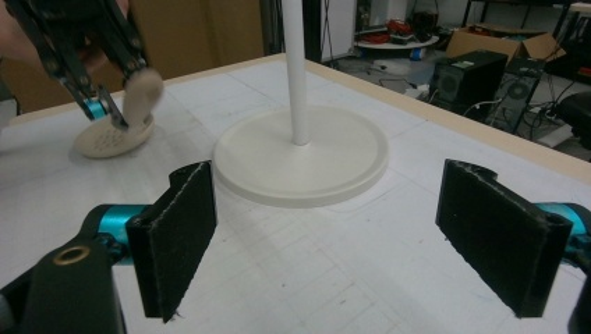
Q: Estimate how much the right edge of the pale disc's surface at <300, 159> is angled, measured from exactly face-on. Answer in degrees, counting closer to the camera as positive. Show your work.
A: Normal (right, down, forward): (-0.04, -0.81, -0.58)
Result: 3
